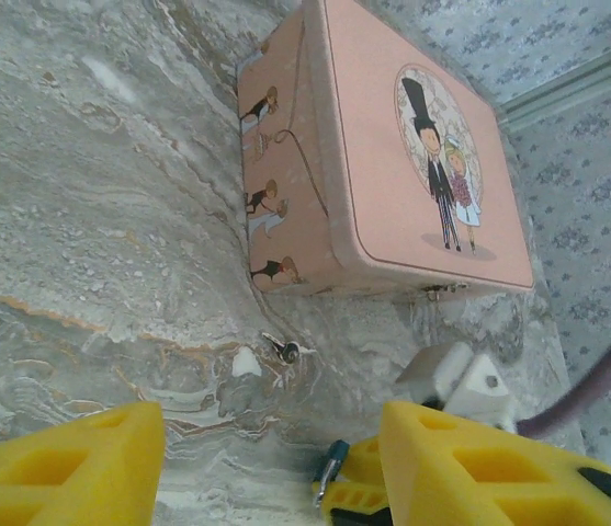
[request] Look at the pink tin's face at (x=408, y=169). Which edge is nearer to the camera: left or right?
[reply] left
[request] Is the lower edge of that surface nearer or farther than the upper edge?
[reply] nearer
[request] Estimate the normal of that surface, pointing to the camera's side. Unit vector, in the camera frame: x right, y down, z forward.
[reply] [0.70, -0.24, -0.67]
